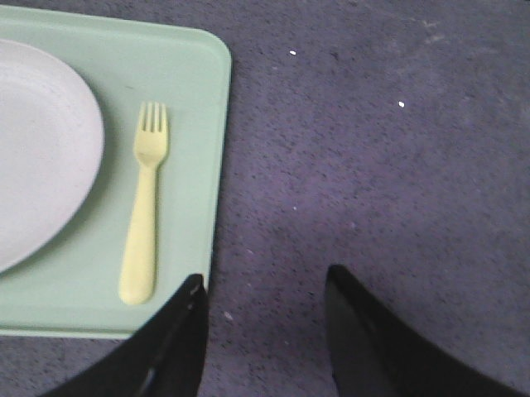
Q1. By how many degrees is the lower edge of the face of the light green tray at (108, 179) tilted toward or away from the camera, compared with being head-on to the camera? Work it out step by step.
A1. Normal (right, down, forward): (0.12, -0.38, -0.92)
Result: 25 degrees toward the camera.

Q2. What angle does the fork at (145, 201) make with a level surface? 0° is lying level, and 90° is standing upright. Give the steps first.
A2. Ends: upper (154, 102); lower (135, 304)
Axis, lower to upper (right, down, forward): (-0.04, -0.92, 0.40)
Up: (0.14, -0.38, -0.91)
Result: 1 degree.

